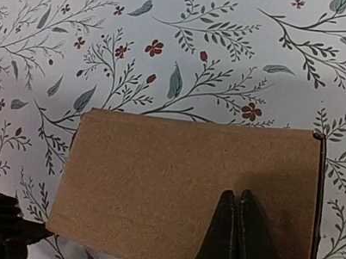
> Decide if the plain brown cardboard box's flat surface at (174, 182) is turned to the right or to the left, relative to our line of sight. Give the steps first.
Normal (right, down, forward): (-0.31, -0.33, -0.89)
Result: Left
